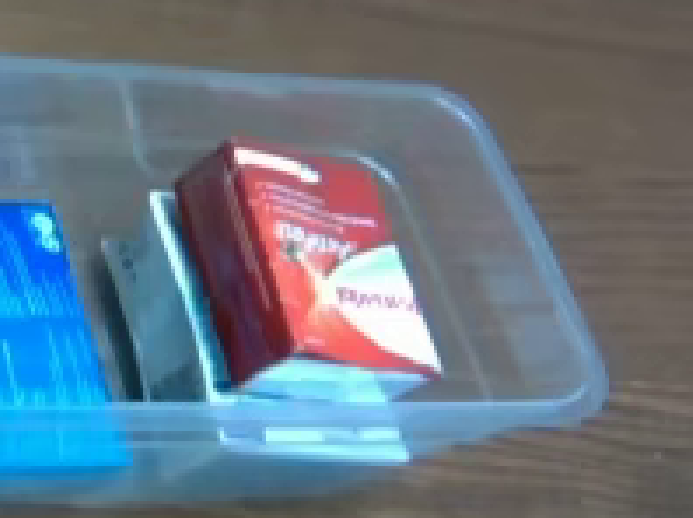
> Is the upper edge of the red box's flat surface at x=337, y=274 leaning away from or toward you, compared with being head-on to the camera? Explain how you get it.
Normal (right, down, forward): [0.75, -0.47, -0.47]
Result: Away from me
